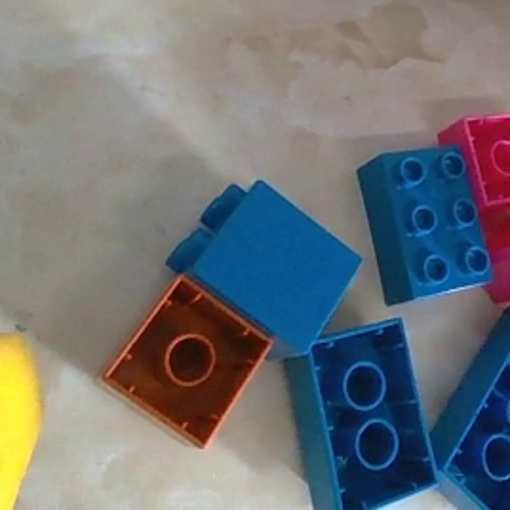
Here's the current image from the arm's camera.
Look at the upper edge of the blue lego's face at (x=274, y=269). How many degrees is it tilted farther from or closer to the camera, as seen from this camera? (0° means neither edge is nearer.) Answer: 8 degrees farther
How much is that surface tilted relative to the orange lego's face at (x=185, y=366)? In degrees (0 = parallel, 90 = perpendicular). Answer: 7 degrees
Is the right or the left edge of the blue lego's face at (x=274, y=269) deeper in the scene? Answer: right
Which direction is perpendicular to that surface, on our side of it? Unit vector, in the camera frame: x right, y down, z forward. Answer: [0.26, -0.16, -0.95]
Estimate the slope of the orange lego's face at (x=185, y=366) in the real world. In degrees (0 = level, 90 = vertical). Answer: 8 degrees
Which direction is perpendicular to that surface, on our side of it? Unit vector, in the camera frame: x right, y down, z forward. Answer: [0.21, -0.26, -0.94]
